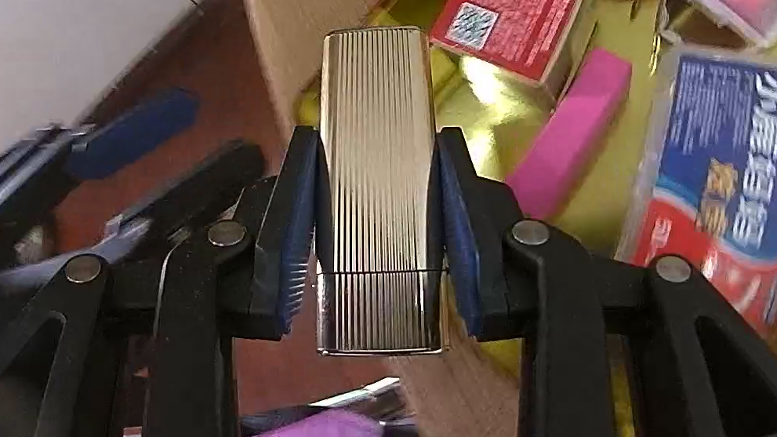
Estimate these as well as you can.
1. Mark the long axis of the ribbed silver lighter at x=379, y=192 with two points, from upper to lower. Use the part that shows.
x=378, y=26 and x=380, y=356
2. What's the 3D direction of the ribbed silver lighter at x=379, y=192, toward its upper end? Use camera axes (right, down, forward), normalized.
(-0.01, -0.99, 0.13)
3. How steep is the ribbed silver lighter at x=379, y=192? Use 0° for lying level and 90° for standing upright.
2 deg
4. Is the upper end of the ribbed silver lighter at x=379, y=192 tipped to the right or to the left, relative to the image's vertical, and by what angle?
0 deg
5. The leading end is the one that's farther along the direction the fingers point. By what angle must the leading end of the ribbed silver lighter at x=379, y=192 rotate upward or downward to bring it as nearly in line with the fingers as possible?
turn it 44 deg downward
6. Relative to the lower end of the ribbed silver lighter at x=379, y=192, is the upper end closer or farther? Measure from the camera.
farther
